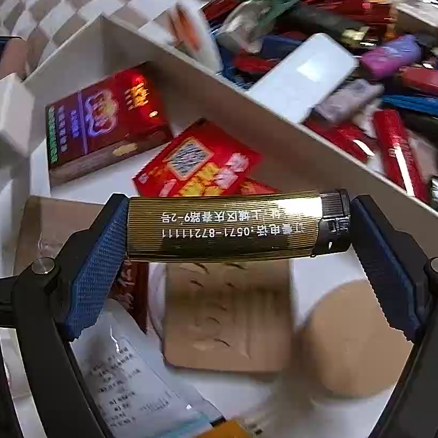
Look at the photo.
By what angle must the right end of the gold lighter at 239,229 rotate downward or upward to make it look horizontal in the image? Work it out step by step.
Ends: right 350,219; left 126,230
Result: Turn it 3° down
